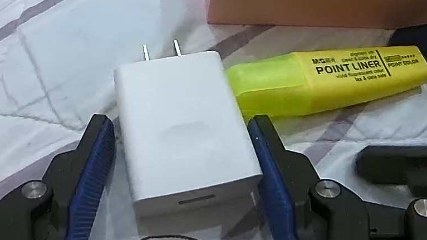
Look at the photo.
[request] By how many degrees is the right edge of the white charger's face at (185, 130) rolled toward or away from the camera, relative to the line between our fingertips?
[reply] 0°
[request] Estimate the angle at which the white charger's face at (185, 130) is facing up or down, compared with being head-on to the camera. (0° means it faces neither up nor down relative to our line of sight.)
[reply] 26° up
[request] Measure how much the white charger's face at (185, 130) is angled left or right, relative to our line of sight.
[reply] 3° right
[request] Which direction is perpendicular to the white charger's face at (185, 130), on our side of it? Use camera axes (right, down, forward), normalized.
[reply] x=0.11, y=-0.46, z=-0.88
